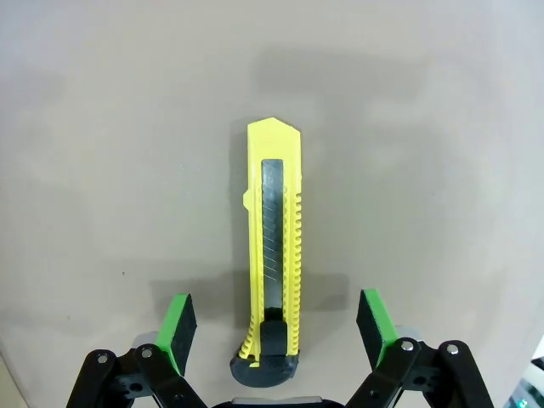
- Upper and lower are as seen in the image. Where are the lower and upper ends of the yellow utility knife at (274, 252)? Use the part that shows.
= (273, 386) and (274, 118)
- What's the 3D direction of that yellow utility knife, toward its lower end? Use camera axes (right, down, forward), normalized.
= (0.00, 0.98, 0.20)
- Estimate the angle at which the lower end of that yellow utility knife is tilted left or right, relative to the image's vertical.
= 0 deg.
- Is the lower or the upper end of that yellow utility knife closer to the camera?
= The upper end.
